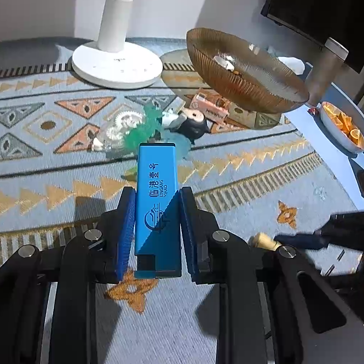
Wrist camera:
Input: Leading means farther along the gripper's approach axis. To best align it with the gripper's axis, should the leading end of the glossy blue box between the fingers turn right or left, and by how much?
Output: Turn it left by 1 degree.
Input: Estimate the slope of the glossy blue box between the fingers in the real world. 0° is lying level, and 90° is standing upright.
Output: 7 degrees.
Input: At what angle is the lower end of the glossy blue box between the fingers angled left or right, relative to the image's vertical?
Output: 0 degrees.
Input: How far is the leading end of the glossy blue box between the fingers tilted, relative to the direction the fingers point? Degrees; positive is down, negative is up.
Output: -36
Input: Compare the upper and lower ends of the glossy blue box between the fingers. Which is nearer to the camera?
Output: The lower end.
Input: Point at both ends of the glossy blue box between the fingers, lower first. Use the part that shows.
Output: (157, 278) and (157, 143)
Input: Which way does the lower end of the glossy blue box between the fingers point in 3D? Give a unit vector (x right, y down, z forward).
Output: x=0.06, y=0.89, z=-0.45
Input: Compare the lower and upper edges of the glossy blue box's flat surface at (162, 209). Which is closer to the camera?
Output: The lower edge.
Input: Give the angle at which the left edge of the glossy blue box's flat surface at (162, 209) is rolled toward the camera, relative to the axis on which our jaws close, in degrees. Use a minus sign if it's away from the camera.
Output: 2
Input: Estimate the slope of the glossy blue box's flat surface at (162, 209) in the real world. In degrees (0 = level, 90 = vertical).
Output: 12 degrees.
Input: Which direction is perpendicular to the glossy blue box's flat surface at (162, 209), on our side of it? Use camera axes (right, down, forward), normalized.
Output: x=0.15, y=-0.47, z=-0.87
